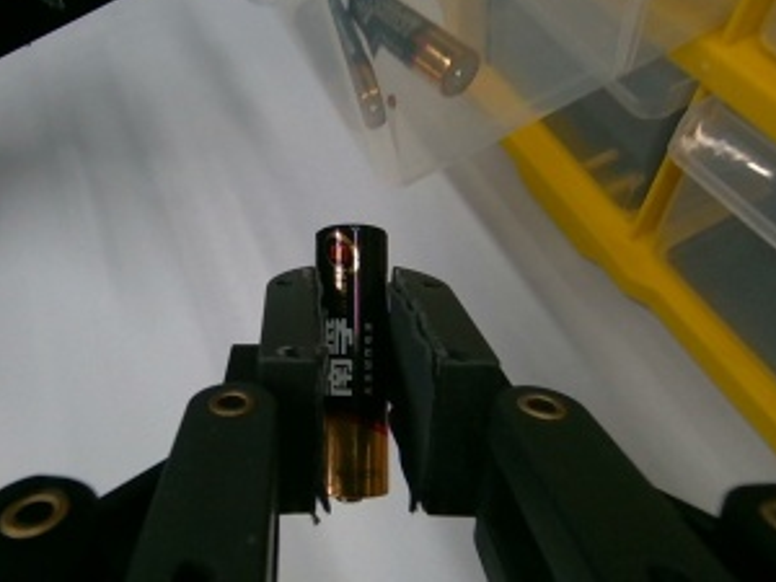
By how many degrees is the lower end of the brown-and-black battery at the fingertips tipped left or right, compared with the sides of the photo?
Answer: 2° right
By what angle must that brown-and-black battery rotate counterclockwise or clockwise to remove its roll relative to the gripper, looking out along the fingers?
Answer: 0°
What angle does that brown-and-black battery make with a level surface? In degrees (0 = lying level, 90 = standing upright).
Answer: 12°
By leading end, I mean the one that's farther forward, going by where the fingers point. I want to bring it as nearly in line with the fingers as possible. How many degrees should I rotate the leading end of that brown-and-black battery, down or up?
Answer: Turn it 56° down
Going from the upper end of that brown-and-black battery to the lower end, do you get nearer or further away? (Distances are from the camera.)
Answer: Nearer
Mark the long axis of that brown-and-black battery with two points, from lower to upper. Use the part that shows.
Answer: (360, 500) and (352, 225)
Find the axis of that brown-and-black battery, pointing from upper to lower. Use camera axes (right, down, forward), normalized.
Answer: x=0.04, y=0.97, z=-0.25
